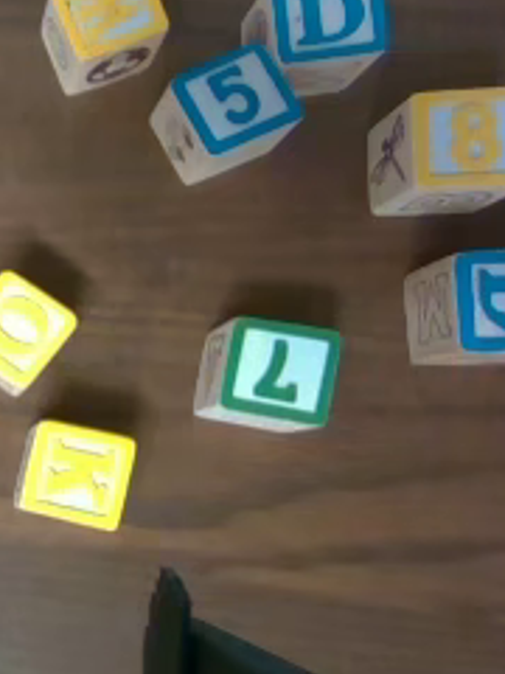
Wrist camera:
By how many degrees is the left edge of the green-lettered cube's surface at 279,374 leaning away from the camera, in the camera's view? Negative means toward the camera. -18
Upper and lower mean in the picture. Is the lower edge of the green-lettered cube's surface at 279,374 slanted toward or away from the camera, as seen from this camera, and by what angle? toward by 7°
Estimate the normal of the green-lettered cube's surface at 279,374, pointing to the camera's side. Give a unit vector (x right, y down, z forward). x=0.28, y=-0.16, z=-0.95
